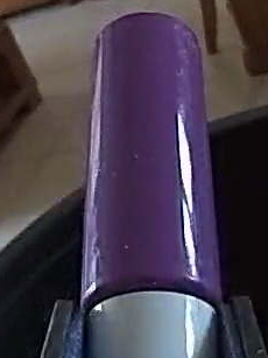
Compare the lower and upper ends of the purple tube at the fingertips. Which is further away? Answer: Upper.
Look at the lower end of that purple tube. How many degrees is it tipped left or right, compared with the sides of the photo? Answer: Left by 1 deg.
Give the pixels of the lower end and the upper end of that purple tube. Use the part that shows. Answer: (147,309) and (154,12)
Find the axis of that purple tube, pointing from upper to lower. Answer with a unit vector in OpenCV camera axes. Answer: (-0.03, 0.72, -0.69)
